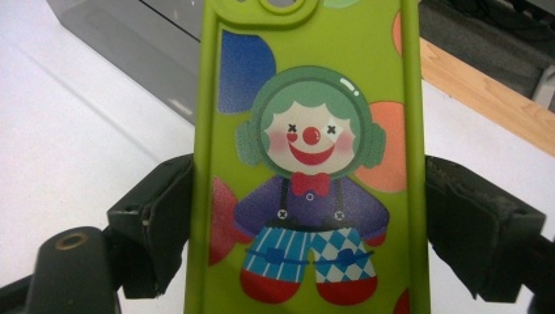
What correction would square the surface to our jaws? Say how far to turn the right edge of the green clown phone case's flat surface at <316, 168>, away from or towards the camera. Turn it 4° away from the camera.
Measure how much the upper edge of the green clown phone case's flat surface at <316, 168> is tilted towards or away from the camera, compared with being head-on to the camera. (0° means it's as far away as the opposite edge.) 4° away from the camera.
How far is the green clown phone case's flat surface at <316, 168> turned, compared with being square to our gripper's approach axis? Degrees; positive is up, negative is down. 24
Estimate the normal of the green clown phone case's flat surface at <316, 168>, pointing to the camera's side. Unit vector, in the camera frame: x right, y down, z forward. x=-0.06, y=-0.11, z=-0.99
